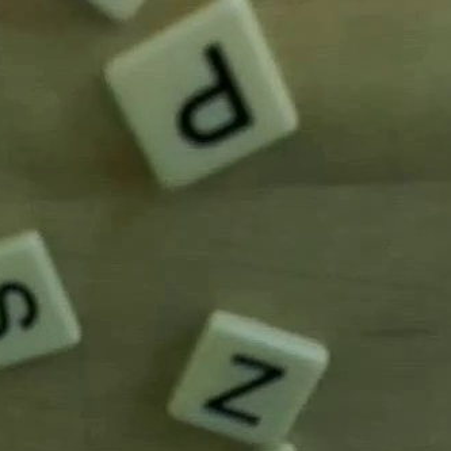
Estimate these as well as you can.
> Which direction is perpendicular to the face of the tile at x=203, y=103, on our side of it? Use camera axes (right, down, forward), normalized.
[0.04, 0.40, -0.92]
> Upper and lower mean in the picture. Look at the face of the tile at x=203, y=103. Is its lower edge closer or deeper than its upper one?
deeper
